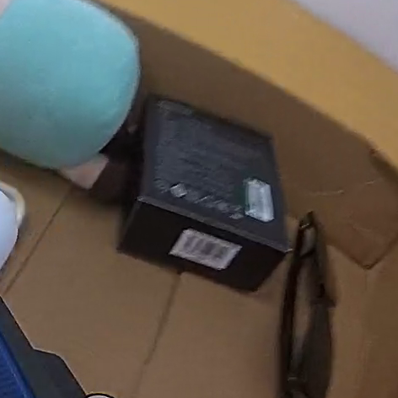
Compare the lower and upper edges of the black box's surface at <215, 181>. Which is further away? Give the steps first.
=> Normal (right, down, forward): [0.42, -0.64, -0.64]
Result: upper
